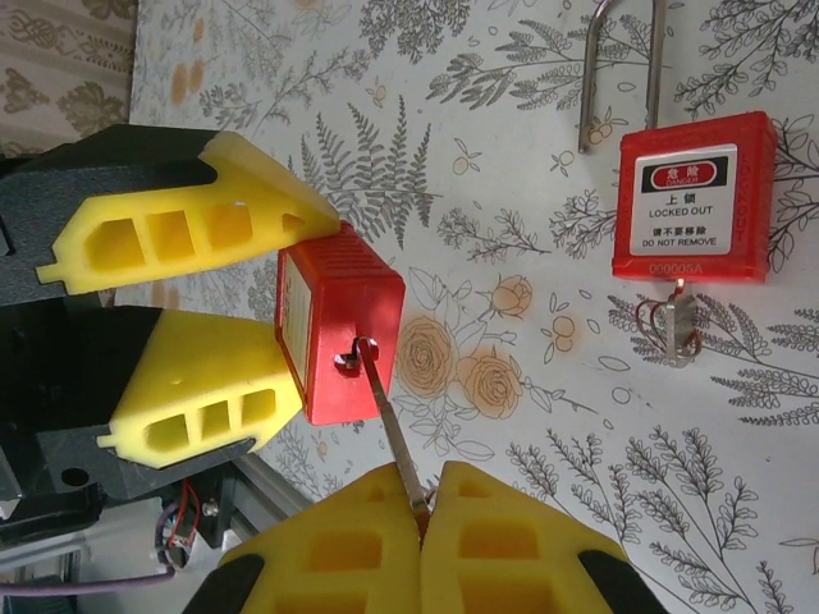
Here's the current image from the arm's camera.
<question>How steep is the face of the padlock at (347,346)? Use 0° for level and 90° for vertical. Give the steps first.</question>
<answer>Normal (right, down, forward): (0.34, 0.43, -0.84)
Up: (-0.70, -0.01, -0.71)
Result: 70 degrees.</answer>
